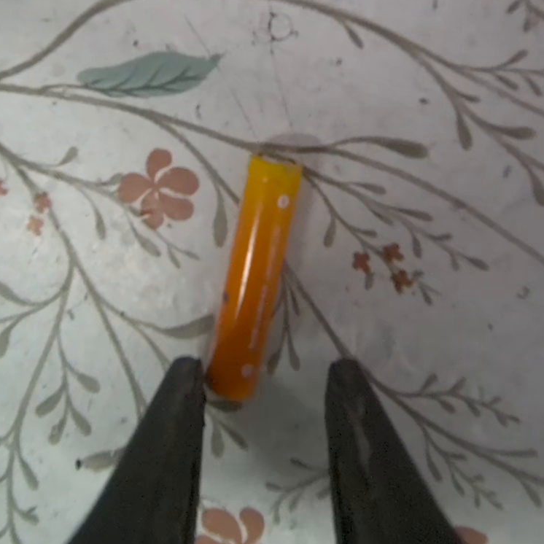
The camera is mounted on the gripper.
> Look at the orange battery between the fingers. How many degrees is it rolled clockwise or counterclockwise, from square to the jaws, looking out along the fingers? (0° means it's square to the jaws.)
Clockwise by 12 degrees.
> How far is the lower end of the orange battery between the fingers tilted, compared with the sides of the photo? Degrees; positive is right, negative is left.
-11
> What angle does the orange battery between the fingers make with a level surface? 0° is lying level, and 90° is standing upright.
2 degrees.
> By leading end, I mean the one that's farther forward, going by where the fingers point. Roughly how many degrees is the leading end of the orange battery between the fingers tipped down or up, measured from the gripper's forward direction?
Up by 67 degrees.
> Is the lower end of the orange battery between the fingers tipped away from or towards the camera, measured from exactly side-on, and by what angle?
Away from the camera by 22 degrees.
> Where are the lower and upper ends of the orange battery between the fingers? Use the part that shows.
x=230, y=399 and x=276, y=159
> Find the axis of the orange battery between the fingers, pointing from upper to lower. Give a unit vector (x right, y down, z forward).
x=-0.20, y=0.91, z=0.35
